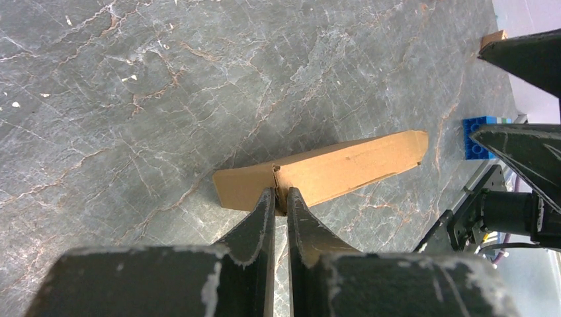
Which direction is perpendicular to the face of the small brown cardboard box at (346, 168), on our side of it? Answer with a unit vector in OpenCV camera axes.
x=0.54, y=-0.04, z=-0.84
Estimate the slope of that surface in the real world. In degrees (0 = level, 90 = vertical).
1 deg
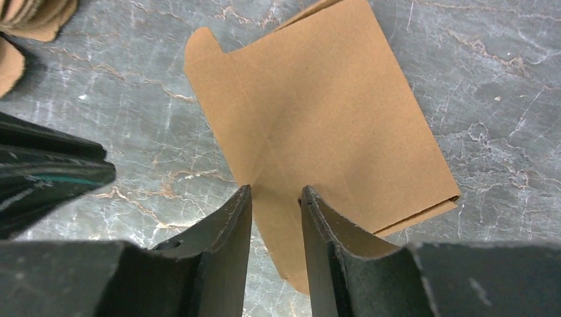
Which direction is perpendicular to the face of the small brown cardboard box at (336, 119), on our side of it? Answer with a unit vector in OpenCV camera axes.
x=0.07, y=-0.10, z=-0.99
